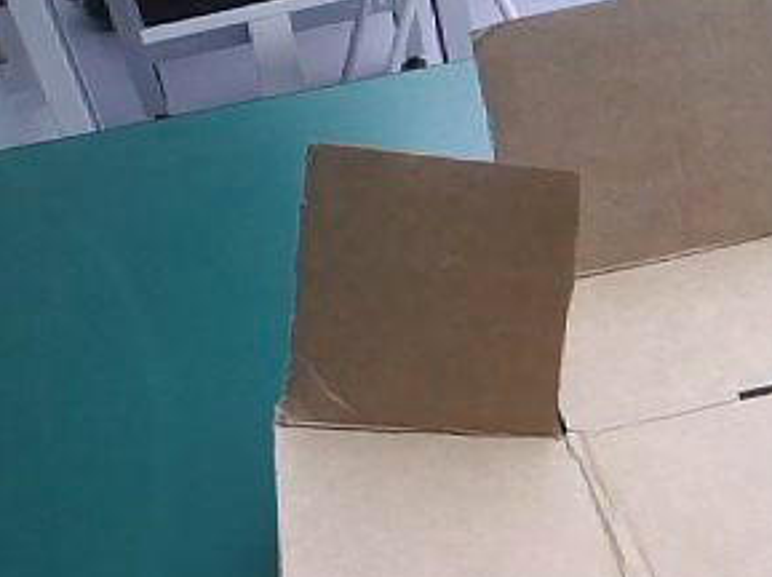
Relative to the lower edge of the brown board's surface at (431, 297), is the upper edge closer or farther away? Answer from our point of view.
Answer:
Closer.
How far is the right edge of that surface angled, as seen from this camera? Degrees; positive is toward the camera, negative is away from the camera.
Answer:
-5
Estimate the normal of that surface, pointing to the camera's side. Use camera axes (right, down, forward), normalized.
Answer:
(0.05, 0.27, -0.96)
